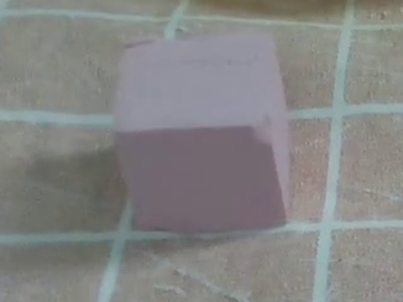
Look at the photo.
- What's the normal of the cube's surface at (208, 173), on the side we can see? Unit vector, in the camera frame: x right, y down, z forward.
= (-0.12, 0.68, -0.73)
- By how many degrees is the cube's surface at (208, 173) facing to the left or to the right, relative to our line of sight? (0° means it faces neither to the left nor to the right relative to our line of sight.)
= 9 degrees left
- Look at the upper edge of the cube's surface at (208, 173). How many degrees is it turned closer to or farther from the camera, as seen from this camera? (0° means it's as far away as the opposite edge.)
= 44 degrees closer
